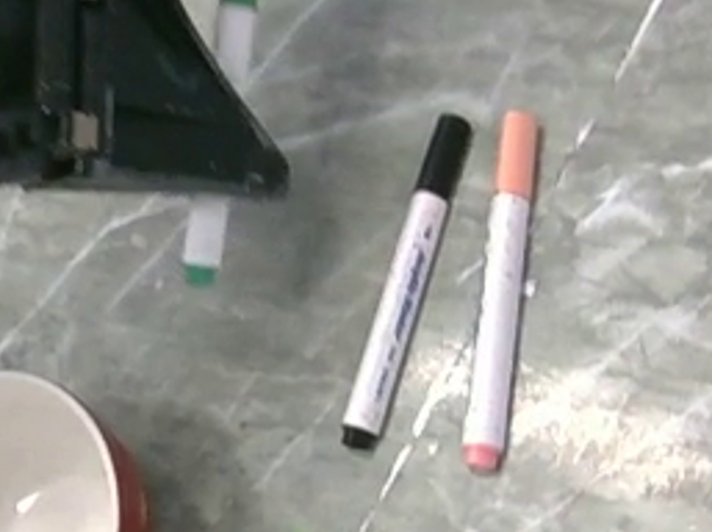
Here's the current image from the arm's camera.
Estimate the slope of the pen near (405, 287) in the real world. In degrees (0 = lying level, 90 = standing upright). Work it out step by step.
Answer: Ends: upper (458, 116); lower (354, 448)
Axis, lower to upper (right, down, forward): x=0.27, y=-0.92, z=0.27
Up: x=-0.33, y=-0.35, z=-0.88
Result: 0°
